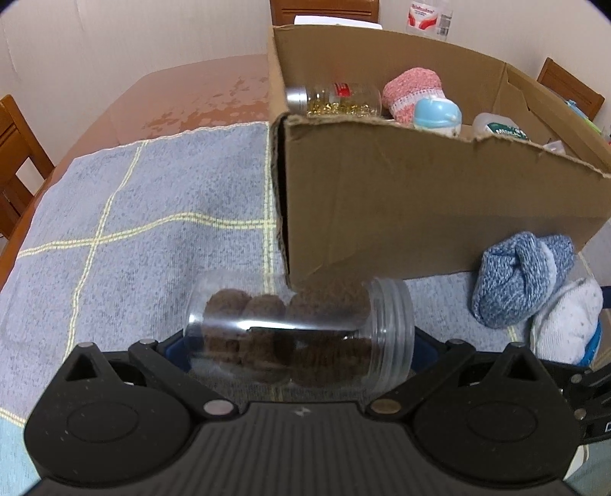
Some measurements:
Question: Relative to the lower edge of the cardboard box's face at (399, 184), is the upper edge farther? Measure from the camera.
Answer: nope

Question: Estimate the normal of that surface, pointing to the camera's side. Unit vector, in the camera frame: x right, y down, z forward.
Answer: x=0.05, y=0.81, z=-0.58

